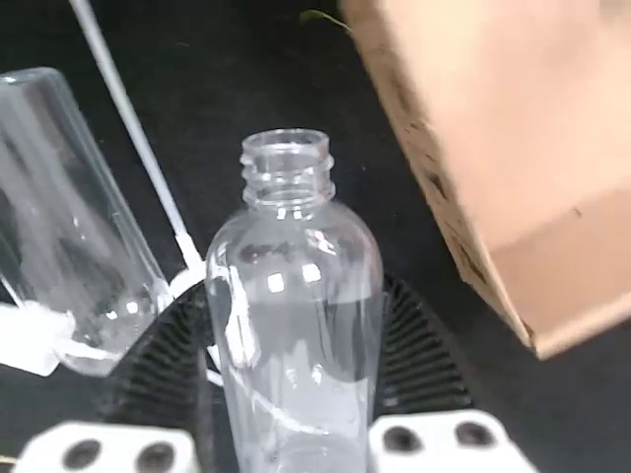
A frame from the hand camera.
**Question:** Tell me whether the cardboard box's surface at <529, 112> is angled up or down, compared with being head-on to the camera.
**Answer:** down

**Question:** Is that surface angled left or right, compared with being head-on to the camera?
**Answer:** right

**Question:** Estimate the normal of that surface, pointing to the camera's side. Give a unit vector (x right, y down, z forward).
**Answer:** x=0.11, y=0.35, z=-0.93

